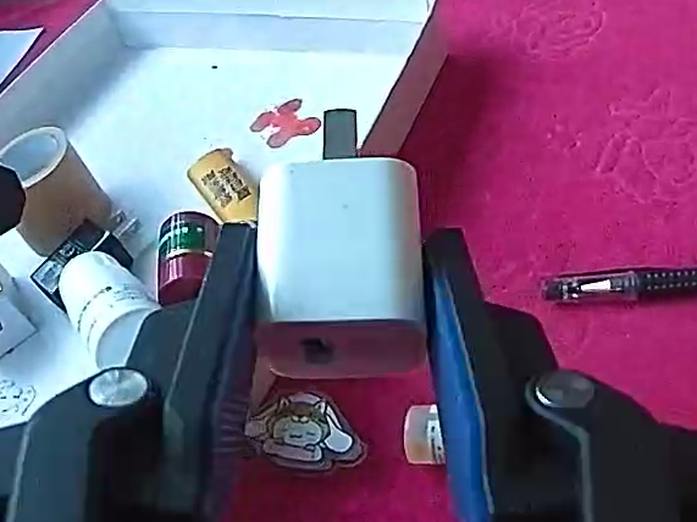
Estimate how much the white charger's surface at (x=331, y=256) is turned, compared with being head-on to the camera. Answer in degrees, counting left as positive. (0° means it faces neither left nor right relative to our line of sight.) 12
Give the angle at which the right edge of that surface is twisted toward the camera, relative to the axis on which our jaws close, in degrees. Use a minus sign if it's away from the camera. 10
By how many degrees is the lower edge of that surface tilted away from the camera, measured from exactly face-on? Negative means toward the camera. -29
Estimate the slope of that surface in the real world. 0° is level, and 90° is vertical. 13 deg
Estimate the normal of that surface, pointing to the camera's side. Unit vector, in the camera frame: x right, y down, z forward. x=-0.16, y=-0.47, z=-0.87
